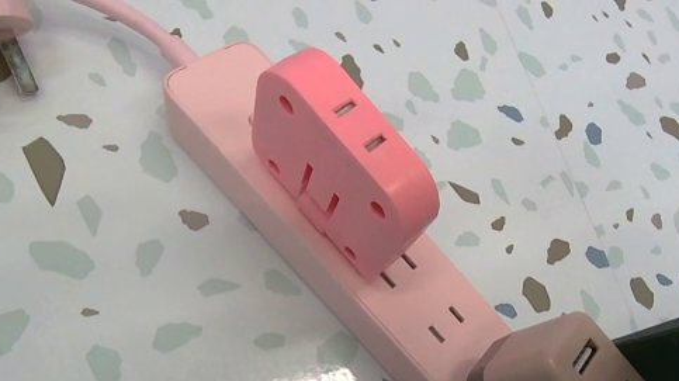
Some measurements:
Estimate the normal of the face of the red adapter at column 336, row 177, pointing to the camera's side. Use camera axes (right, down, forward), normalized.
(-0.73, 0.52, -0.44)
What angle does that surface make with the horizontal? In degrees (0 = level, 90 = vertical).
85°.
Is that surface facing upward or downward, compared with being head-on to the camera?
Downward.
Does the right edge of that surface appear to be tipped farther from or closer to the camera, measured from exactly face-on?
Closer to the camera.
